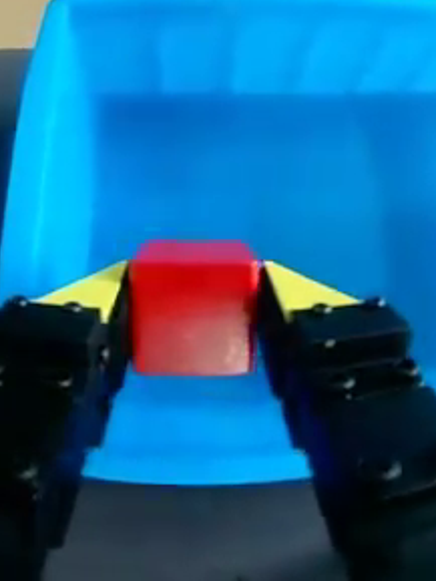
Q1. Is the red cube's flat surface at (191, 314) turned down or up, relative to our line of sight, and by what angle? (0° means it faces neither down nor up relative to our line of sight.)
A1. 21° down

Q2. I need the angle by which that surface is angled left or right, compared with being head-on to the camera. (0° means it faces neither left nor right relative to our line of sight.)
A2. 1° right

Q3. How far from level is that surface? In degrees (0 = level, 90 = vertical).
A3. 22°

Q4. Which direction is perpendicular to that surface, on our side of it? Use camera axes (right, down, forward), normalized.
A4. (0.08, 0.30, -0.95)

